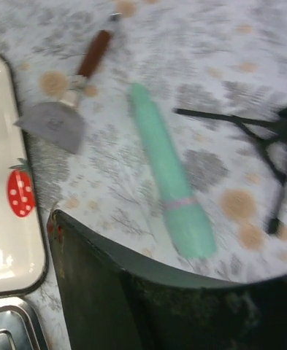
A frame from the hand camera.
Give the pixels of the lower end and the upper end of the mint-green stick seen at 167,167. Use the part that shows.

197,259 and 137,81

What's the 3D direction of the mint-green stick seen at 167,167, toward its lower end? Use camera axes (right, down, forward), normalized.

x=0.27, y=0.94, z=-0.21

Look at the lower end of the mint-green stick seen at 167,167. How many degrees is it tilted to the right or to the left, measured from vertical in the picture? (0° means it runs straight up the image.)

right by 19 deg

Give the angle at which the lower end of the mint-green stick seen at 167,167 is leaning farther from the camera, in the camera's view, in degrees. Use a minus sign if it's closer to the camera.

-13

